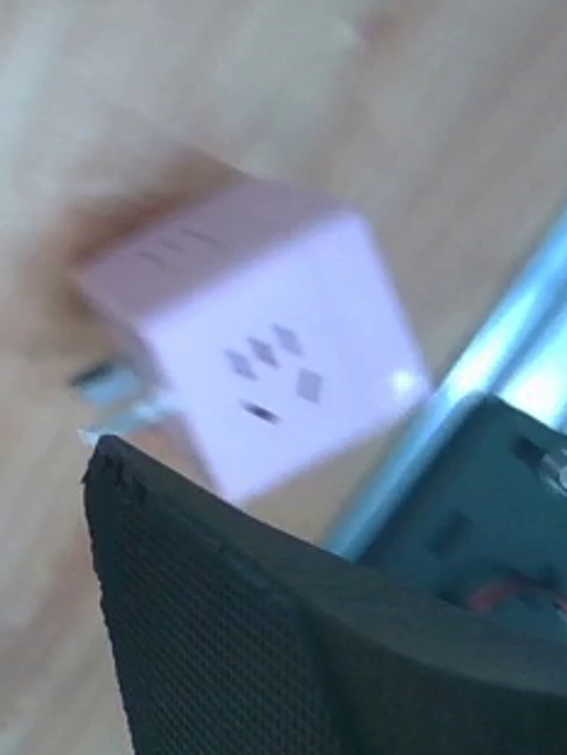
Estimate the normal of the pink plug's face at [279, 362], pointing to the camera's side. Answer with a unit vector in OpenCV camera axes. [0.44, 0.32, -0.84]
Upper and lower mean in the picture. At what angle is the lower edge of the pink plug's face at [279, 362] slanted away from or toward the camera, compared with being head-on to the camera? away from the camera by 20 deg
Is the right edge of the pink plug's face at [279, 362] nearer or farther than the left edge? farther
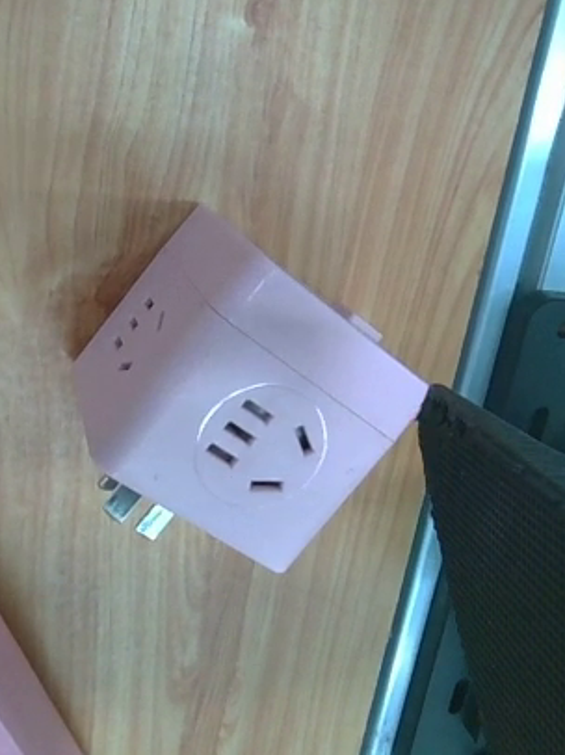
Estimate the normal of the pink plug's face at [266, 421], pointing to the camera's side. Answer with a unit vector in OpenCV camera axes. [0.33, 0.40, -0.86]
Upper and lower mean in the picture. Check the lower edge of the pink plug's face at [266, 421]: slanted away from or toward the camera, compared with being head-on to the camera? away from the camera
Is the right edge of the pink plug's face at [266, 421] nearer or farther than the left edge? farther
